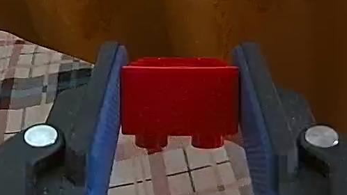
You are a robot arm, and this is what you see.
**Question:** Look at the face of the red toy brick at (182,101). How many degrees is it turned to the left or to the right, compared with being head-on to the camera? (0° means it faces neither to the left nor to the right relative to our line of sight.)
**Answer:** 1° to the left

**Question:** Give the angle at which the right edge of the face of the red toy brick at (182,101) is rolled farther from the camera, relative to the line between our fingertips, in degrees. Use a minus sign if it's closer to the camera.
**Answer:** -2

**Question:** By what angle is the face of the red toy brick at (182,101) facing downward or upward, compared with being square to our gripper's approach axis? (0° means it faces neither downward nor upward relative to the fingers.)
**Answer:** 21° upward

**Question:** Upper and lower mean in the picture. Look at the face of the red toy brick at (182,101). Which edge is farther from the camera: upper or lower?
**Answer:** the lower edge

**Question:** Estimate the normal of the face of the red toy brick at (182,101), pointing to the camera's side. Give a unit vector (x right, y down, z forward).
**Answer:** (-0.03, 0.24, -0.97)

